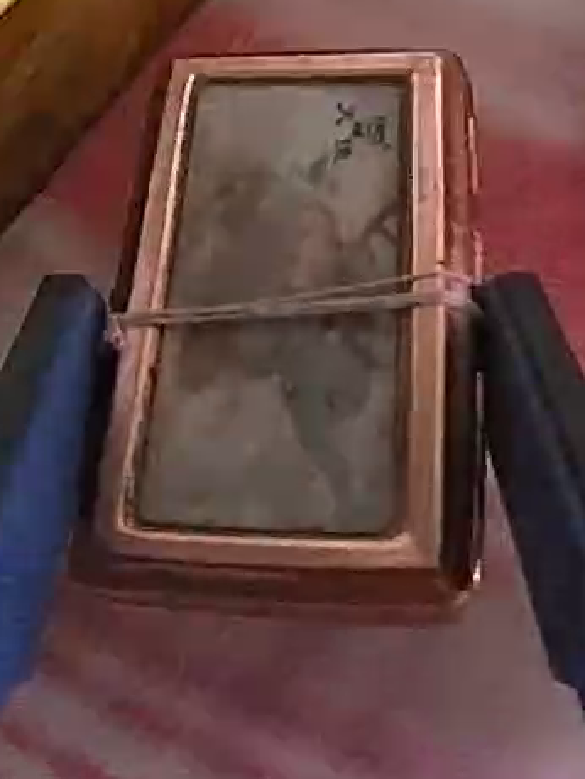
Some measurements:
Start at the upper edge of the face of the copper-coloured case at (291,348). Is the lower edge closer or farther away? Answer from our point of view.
Closer
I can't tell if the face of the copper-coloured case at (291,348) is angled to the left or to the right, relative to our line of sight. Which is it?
Left
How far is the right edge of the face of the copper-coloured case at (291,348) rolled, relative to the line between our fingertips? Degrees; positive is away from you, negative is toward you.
-10
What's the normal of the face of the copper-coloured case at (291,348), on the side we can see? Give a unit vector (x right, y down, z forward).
(-0.16, -0.35, -0.92)
